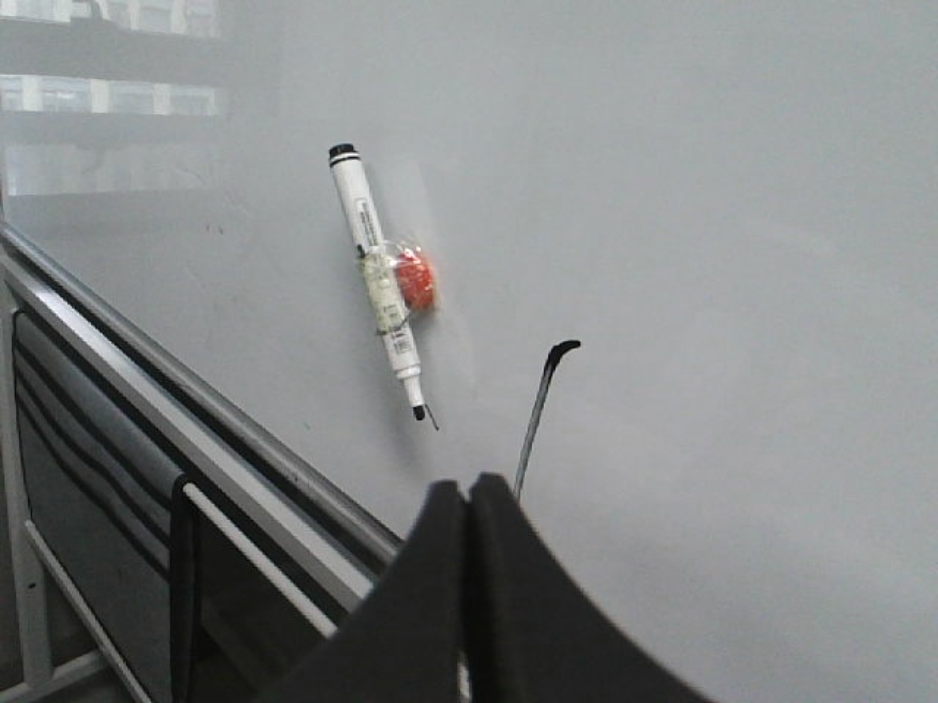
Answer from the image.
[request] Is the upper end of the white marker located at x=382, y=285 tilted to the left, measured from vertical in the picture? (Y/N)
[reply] Y
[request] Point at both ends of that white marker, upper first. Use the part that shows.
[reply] x=339, y=144 and x=423, y=419
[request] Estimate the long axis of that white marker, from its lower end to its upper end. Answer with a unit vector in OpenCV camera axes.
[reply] x=-0.29, y=-0.96, z=-0.06
